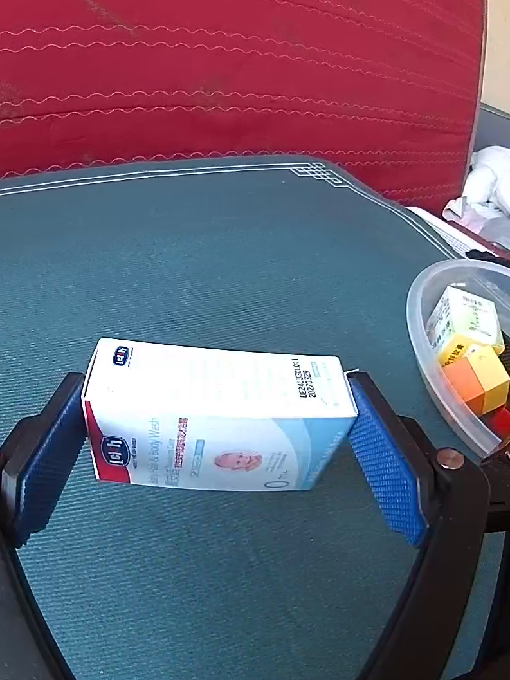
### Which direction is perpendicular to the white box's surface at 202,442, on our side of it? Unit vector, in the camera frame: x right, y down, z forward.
x=0.09, y=0.62, z=-0.78

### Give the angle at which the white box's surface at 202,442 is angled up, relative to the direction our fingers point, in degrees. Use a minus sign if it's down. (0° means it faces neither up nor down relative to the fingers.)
-14

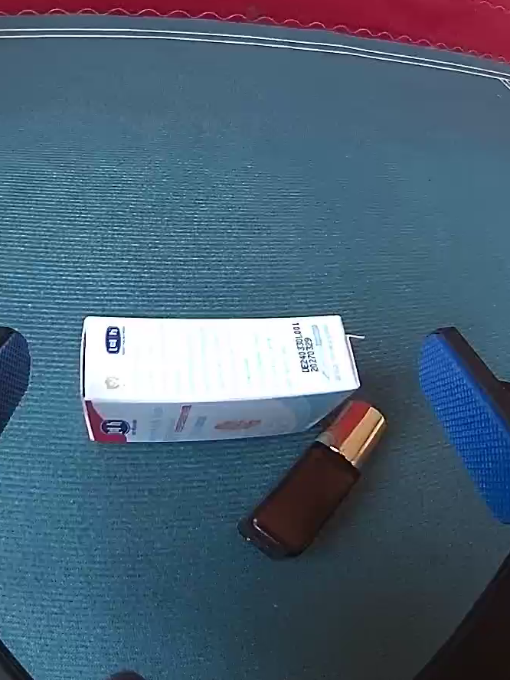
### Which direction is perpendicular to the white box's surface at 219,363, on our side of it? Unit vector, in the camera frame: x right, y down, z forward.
x=0.24, y=-0.41, z=-0.88

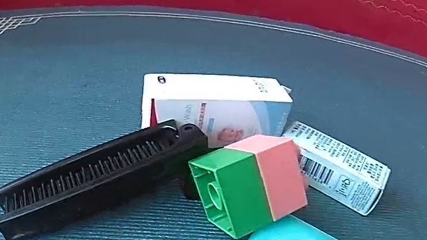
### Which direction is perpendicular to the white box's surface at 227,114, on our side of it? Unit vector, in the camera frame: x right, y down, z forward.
x=0.23, y=0.48, z=-0.85

